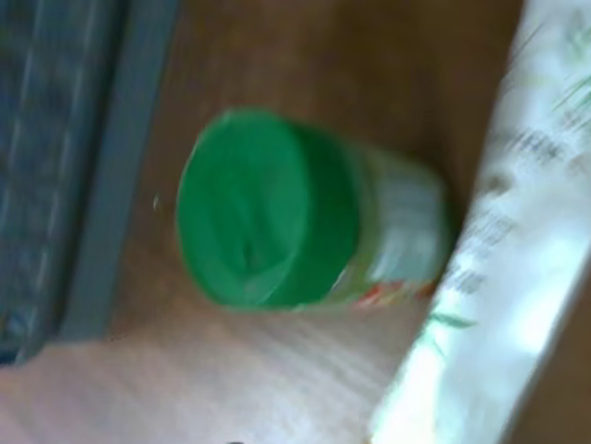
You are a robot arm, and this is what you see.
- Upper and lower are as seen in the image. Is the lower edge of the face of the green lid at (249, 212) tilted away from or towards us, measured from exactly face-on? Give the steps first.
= Normal (right, down, forward): x=-0.73, y=-0.09, z=-0.68
Result: towards us
